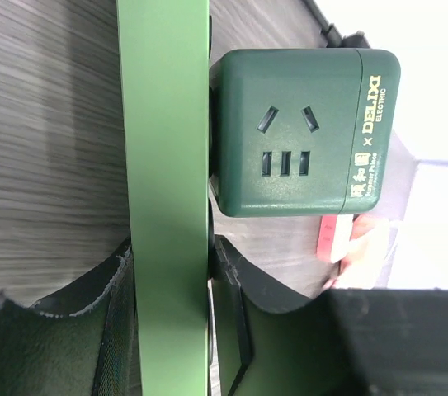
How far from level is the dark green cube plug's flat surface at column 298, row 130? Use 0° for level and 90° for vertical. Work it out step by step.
Normal (right, down, forward): [0.09, 0.28, -0.96]
Up: [0.79, 0.17, -0.59]
Result: 47°.
